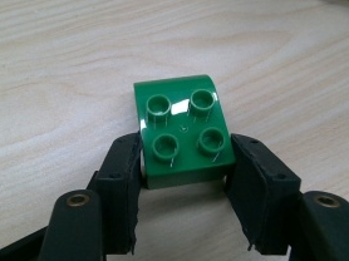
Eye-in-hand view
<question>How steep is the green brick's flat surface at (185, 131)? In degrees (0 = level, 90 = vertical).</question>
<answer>1°</answer>
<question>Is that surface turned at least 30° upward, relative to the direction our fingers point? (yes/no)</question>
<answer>Yes</answer>
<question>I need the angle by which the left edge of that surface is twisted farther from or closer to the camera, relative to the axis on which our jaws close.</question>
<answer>0°</answer>
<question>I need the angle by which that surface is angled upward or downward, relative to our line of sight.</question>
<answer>Up by 26°</answer>
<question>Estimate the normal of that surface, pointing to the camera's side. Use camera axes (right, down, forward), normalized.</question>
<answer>(0.04, -0.43, -0.90)</answer>
